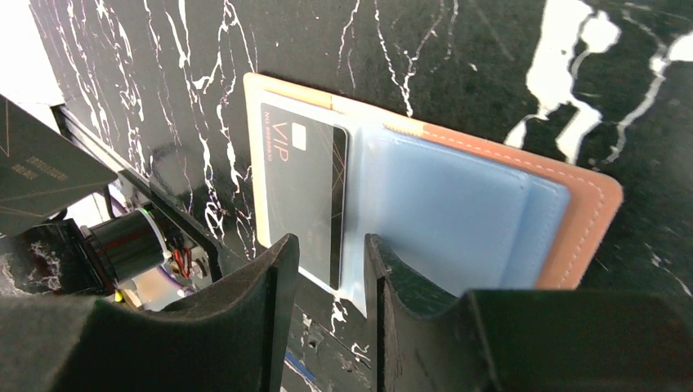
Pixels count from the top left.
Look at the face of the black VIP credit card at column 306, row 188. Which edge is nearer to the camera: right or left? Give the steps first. Normal (right, down, forward): [-0.66, 0.33, -0.67]
Result: Right.
